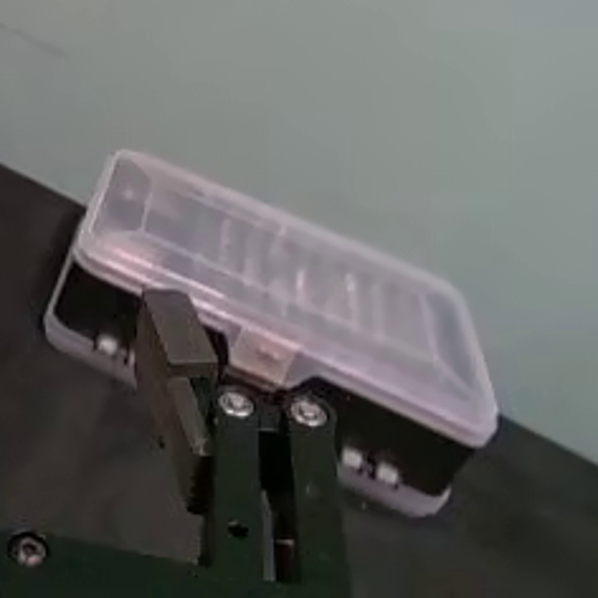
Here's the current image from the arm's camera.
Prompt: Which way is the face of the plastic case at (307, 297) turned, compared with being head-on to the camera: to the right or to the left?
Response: Right.

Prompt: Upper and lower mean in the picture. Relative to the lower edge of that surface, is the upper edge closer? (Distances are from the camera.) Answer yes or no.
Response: No.

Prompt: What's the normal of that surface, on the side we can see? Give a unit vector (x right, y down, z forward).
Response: [0.45, -0.73, -0.51]

